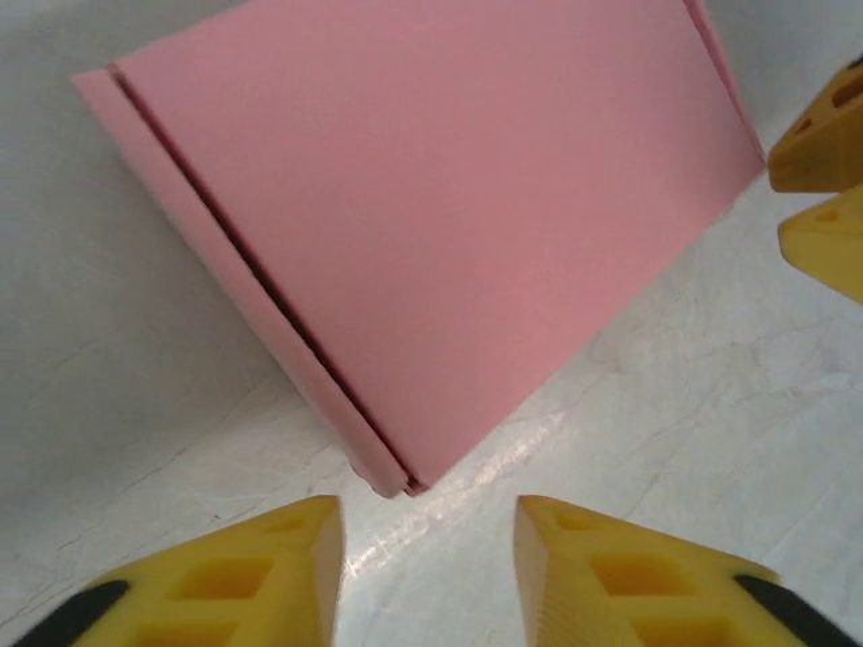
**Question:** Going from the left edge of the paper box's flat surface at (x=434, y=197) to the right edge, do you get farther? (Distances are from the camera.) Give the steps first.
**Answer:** Normal (right, down, forward): [0.45, -0.01, -0.89]
Result: yes

